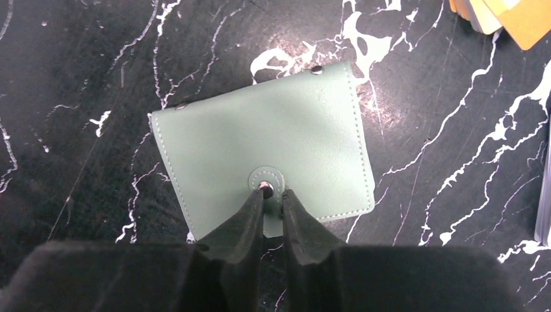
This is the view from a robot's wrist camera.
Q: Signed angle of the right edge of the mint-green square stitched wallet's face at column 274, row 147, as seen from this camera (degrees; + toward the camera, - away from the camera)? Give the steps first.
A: Normal (right, down, forward): (-0.01, 0.24, -0.97)
Result: 1
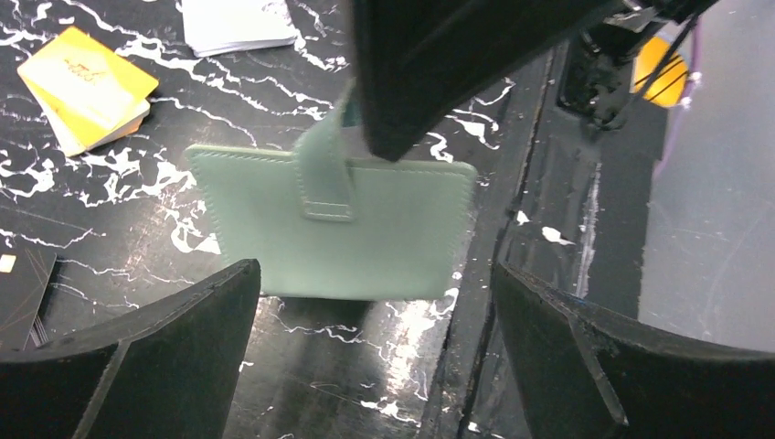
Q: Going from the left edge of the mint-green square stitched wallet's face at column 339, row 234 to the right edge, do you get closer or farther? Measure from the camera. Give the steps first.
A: Normal (right, down, forward): (-0.08, 0.66, -0.75)
Result: closer
